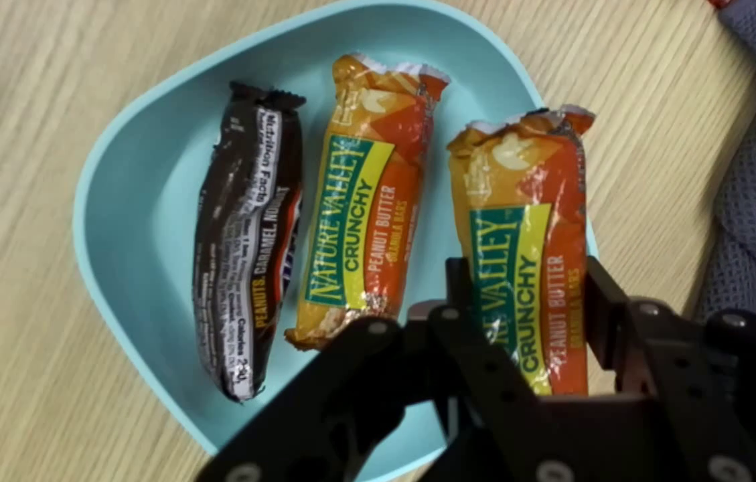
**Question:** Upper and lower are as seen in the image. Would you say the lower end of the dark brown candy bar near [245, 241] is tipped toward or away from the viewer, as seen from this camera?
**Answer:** away

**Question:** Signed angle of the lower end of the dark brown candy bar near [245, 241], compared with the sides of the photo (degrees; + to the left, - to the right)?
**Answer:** 6

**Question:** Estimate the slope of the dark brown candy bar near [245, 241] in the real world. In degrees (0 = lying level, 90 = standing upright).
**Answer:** 4 degrees

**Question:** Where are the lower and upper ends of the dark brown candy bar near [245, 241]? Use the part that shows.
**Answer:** [229, 401] and [260, 86]

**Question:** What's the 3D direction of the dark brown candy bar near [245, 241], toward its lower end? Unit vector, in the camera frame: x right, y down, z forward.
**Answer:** (-0.13, 0.98, 0.14)

